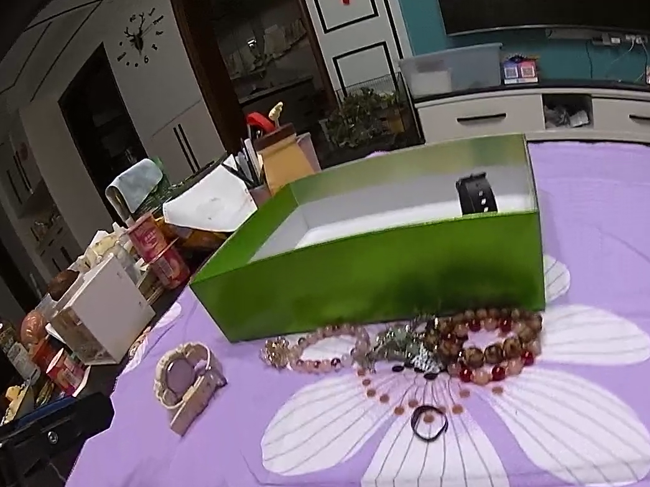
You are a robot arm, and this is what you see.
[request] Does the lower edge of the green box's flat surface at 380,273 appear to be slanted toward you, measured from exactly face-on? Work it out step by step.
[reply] Normal (right, down, forward): x=-0.34, y=0.52, z=-0.79
Result: No.
